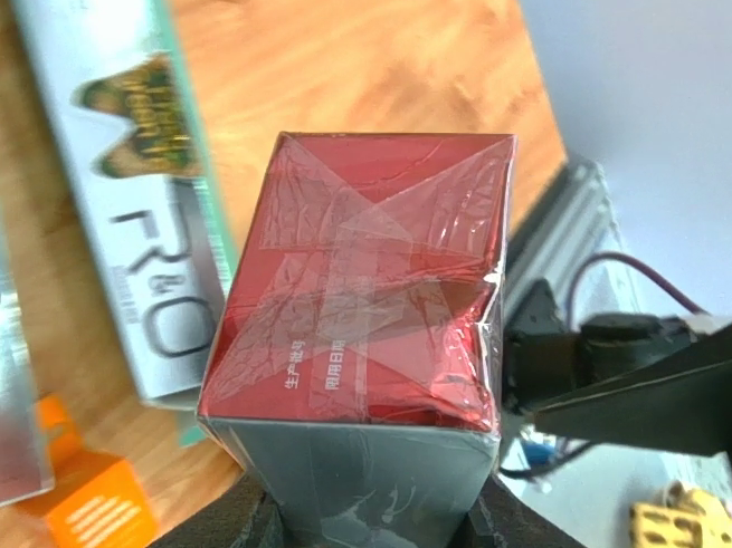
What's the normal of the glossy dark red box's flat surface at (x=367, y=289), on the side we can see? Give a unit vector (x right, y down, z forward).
(-0.09, -0.63, -0.77)

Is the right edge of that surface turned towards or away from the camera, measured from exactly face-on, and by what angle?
6° towards

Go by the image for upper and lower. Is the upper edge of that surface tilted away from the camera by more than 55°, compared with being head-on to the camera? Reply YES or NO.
NO

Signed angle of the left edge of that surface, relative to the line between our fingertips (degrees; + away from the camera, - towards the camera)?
4

